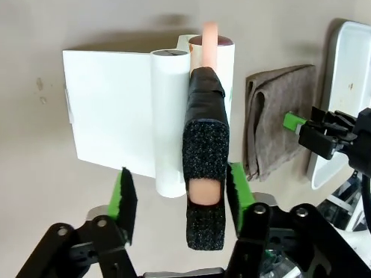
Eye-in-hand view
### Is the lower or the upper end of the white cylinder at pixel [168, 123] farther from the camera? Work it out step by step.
Ends: lower [167, 197]; upper [169, 49]
Axis, upper to lower (right, down, forward): (-0.04, 0.88, 0.47)
Result: the lower end

